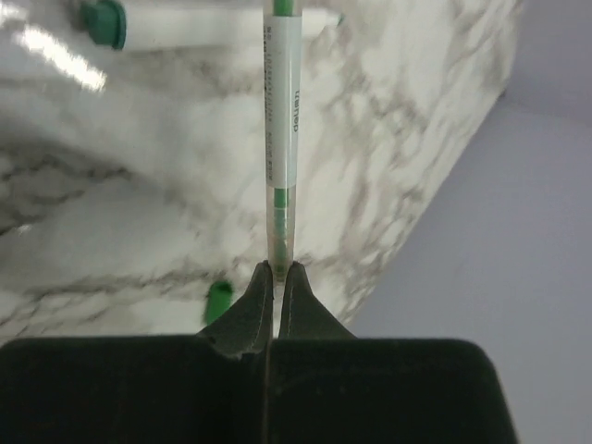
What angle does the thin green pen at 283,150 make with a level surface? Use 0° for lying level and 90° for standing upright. 7°
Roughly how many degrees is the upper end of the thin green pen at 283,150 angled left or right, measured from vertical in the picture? 1° right
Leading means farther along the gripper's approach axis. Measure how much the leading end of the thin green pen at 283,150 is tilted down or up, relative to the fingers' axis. 72° up
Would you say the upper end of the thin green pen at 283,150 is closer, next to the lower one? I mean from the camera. yes
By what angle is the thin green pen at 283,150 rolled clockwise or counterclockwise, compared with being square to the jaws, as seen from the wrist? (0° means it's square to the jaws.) 3° clockwise
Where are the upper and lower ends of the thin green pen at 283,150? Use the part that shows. 285,0 and 281,282
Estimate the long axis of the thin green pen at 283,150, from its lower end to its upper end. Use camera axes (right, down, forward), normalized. (0.03, -0.85, -0.53)
